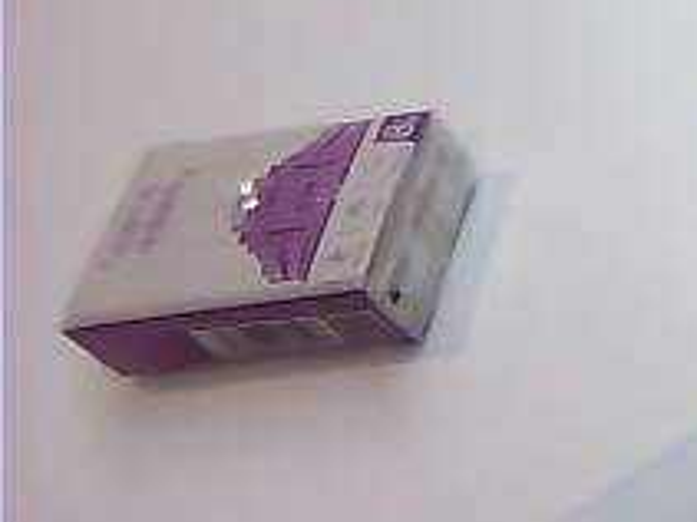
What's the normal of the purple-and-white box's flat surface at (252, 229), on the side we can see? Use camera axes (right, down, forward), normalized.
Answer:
x=-0.49, y=-0.58, z=-0.65
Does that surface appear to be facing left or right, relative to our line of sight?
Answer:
left
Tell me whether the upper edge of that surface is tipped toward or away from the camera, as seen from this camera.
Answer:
away
